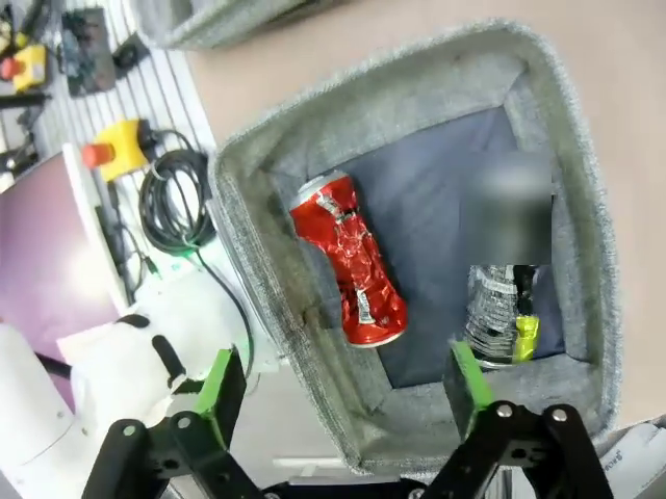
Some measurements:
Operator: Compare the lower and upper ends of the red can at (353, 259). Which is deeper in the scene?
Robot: The lower end
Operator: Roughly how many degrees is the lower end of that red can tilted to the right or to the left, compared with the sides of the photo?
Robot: 24 degrees to the right
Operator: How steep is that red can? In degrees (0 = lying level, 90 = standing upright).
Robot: 9 degrees
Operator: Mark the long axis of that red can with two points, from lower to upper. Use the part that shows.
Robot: (389, 341) and (315, 178)
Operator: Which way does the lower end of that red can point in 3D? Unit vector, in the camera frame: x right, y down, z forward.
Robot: (0.40, 0.86, 0.32)
